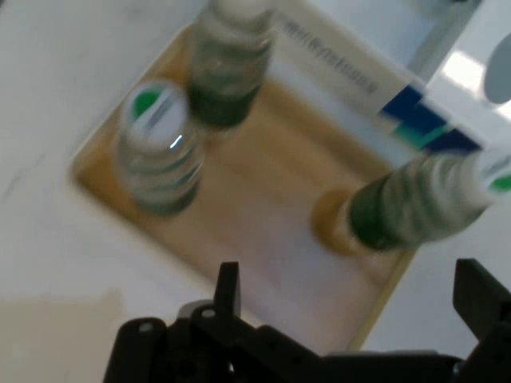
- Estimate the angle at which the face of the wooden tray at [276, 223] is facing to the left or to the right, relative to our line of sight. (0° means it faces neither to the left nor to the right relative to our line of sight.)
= to the right by 12 degrees
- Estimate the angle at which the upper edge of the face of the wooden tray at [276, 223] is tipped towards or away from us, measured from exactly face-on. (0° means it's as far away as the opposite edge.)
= away from us by 10 degrees
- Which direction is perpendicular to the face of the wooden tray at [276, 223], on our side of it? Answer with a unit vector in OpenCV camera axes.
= [0.16, -0.23, -0.96]
